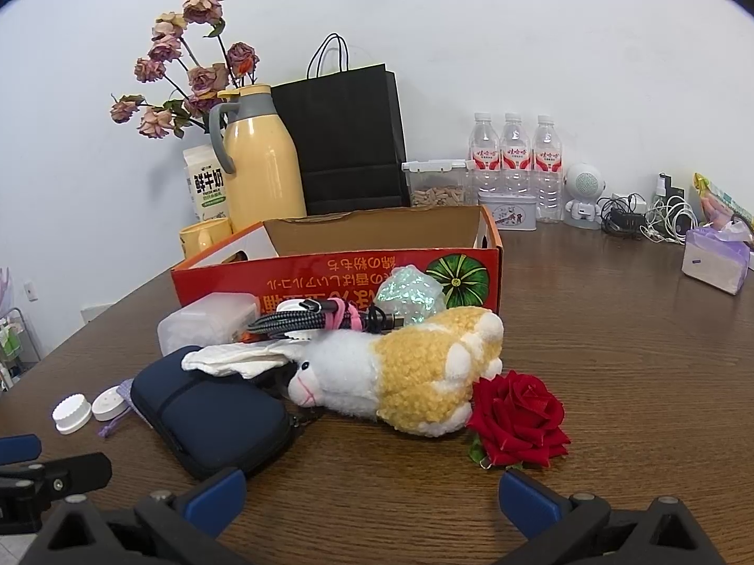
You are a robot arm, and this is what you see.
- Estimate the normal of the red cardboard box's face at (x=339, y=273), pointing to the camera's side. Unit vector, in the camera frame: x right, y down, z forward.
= (-0.16, 0.37, -0.92)
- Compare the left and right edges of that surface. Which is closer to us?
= The right edge
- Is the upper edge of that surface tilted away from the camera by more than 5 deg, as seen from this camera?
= No
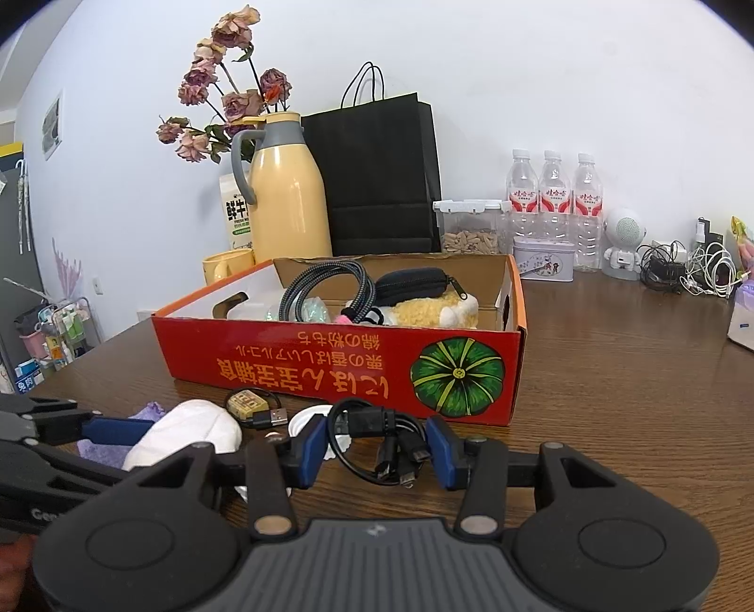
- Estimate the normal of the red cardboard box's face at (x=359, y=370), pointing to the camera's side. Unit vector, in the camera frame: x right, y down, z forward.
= (-0.31, 0.38, -0.87)
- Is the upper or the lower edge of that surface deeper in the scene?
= The lower edge
